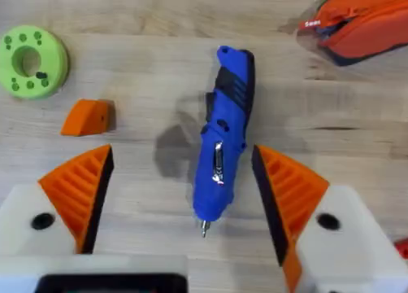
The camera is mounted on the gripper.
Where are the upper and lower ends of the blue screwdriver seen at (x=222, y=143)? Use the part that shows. (x=241, y=48) and (x=204, y=237)
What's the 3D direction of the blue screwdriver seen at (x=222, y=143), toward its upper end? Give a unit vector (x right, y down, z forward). (0.19, -0.98, -0.04)
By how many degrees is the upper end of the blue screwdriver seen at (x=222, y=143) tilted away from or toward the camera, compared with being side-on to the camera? Toward by 1°
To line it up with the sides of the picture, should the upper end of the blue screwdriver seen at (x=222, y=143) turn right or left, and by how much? Turn it left by 11°
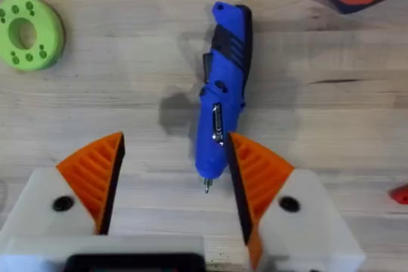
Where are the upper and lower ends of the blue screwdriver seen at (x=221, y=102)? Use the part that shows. (x=240, y=4) and (x=202, y=192)
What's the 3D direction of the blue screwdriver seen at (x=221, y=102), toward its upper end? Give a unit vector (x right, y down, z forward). (0.19, -0.96, -0.19)
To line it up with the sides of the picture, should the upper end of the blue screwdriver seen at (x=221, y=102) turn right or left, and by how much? Turn it left by 11°
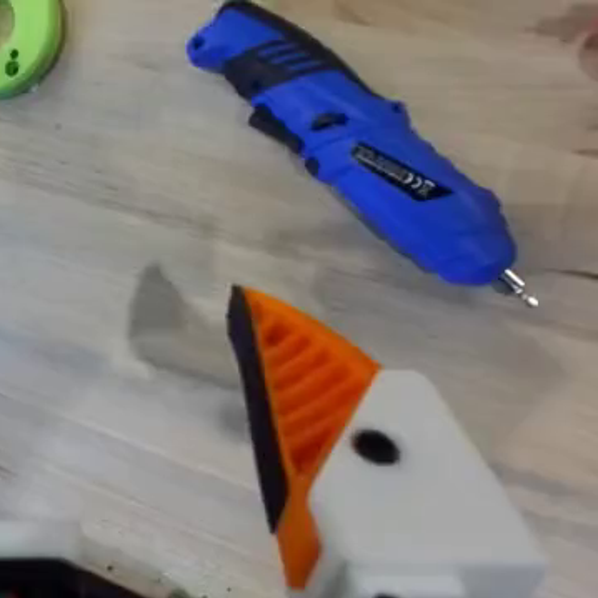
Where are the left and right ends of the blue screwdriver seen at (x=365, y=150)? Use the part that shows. (x=214, y=9) and (x=533, y=308)
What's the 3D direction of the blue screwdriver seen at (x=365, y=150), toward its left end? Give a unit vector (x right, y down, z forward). (-0.67, -0.74, -0.03)
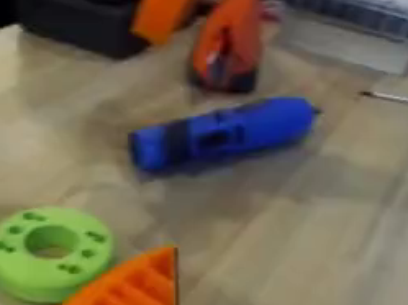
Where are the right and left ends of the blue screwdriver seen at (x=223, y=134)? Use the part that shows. (x=319, y=112) and (x=131, y=155)
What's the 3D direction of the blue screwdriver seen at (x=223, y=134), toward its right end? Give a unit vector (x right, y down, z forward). (0.85, -0.20, 0.49)
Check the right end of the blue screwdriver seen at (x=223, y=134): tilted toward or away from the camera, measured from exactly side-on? Away
